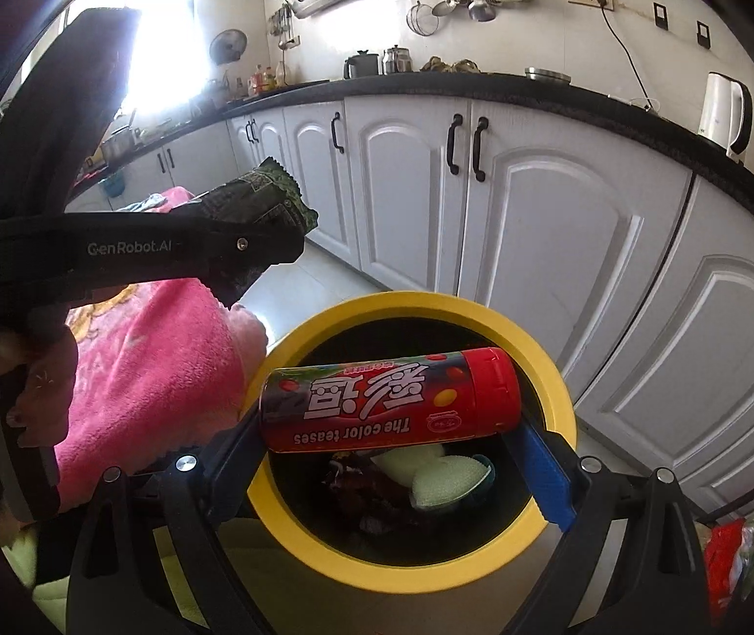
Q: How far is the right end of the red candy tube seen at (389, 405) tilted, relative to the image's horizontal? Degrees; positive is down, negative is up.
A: -6
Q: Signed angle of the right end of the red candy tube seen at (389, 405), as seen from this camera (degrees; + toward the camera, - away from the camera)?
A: 1
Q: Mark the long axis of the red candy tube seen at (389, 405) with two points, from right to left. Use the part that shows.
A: (518, 385) and (259, 414)
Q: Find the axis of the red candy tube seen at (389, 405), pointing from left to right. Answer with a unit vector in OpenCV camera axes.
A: [0.99, -0.11, -0.03]
